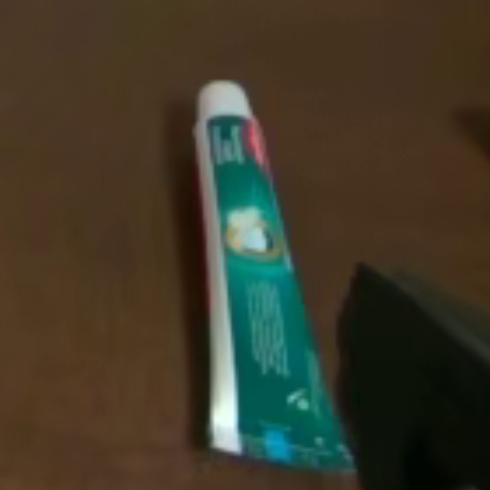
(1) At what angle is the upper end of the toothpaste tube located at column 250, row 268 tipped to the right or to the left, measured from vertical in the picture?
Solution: Left by 9 degrees
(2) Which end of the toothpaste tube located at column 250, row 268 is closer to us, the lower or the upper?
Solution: Lower
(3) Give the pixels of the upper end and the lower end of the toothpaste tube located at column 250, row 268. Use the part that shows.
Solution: column 219, row 84 and column 283, row 470
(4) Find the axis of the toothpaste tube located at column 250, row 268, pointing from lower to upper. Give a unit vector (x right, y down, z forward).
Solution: x=-0.08, y=-0.75, z=0.66
